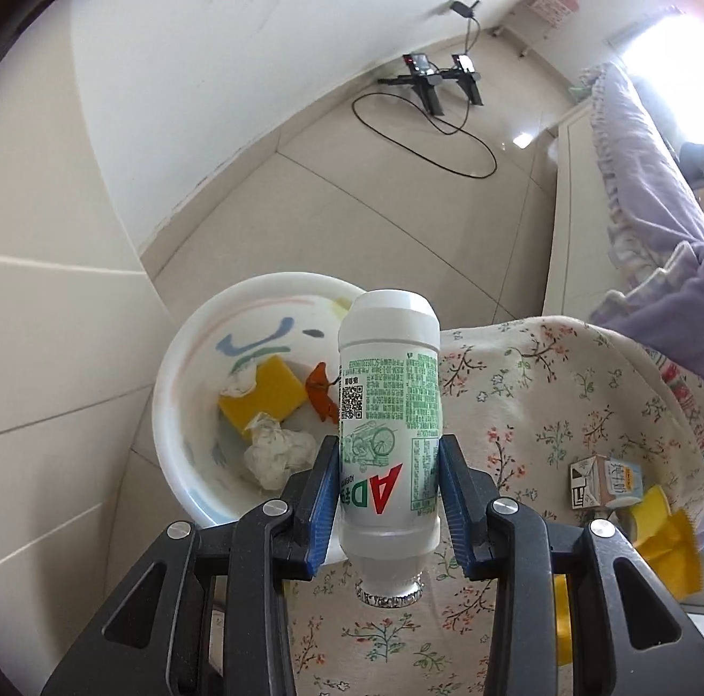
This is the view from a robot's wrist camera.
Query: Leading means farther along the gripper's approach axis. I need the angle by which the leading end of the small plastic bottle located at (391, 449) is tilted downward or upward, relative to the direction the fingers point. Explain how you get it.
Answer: Ends: upper (391, 288); lower (390, 607)
Axis, lower to upper (right, down, forward): [0.03, -0.97, 0.25]
Fingers: [0.11, -0.23, 0.97]
Result: Upward by 62 degrees.
